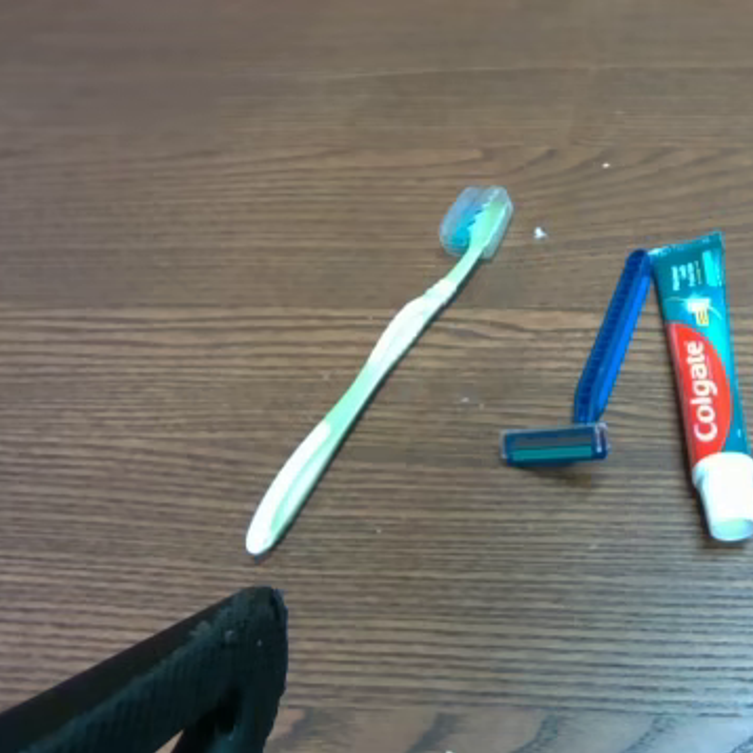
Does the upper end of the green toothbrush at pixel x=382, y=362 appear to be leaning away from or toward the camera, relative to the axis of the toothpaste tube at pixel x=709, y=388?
Toward the camera

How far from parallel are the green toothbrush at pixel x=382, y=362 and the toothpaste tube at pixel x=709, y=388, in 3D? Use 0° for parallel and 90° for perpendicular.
24 degrees

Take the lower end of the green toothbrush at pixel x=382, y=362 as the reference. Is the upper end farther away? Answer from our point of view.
Yes

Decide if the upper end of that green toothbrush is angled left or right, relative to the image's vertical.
Right

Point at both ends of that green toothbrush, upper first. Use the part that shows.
x=507, y=192 and x=244, y=550

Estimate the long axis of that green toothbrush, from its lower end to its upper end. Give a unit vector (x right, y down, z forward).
(0.52, -0.76, 0.39)

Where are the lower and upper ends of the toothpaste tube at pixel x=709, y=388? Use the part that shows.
x=734, y=541 and x=684, y=238

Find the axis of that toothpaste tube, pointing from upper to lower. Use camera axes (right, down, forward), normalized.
(-0.17, 0.77, -0.62)

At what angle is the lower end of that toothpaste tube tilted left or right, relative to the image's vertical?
Right by 9 degrees

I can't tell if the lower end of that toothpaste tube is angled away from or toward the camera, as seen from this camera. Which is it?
Toward the camera

